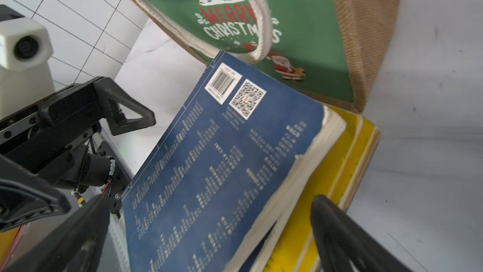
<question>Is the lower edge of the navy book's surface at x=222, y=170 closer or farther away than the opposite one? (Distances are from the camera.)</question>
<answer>Closer.</answer>
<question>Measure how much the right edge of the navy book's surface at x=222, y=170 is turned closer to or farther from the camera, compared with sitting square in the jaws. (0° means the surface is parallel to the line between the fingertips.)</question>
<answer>41° closer.</answer>
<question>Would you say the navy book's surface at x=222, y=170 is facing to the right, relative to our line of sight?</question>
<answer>No.</answer>
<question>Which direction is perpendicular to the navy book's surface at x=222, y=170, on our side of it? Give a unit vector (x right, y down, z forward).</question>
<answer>(-0.55, -0.27, -0.79)</answer>
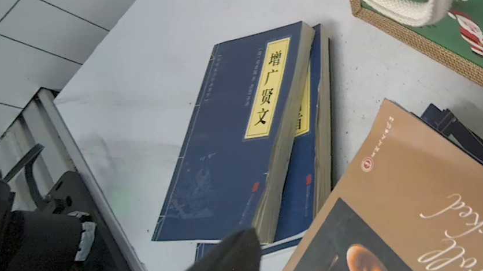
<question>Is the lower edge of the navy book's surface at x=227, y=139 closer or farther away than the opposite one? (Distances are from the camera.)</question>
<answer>Closer.</answer>
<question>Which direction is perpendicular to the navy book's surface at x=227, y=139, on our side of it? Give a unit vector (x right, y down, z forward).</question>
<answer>(-0.75, -0.30, -0.59)</answer>
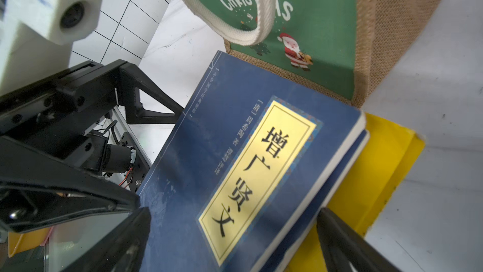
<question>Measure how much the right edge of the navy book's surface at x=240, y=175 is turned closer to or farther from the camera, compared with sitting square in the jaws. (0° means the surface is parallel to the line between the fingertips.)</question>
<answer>37° closer.</answer>
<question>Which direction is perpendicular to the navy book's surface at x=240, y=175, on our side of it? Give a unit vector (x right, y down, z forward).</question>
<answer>(-0.57, -0.27, -0.78)</answer>
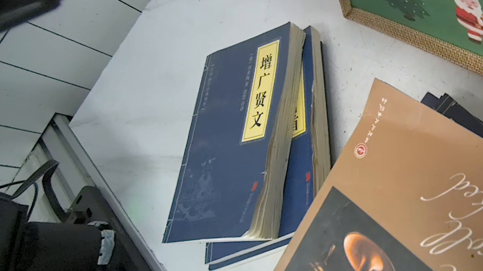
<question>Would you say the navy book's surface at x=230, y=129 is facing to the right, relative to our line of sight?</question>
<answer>No.</answer>
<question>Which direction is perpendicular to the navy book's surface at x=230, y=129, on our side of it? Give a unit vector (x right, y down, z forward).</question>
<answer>(-0.80, -0.29, -0.52)</answer>
